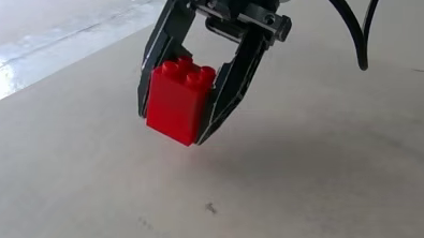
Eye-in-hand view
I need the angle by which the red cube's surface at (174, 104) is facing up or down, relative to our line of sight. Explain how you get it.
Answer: Normal (right, down, forward): [-0.45, 0.30, -0.84]
Result: Down by 19°.
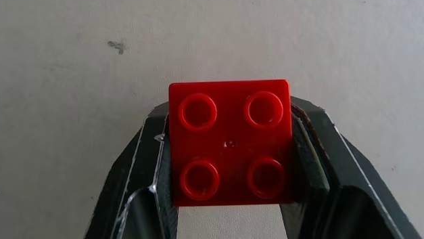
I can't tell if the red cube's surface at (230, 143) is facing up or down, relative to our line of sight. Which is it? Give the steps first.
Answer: Normal (right, down, forward): [0.00, 0.10, -0.99]
Result: Down.
